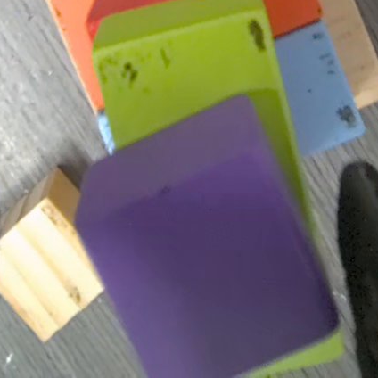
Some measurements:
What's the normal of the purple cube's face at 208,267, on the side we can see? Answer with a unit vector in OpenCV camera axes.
x=-0.01, y=0.55, z=-0.84

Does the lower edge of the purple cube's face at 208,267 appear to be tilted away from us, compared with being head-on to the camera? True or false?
true

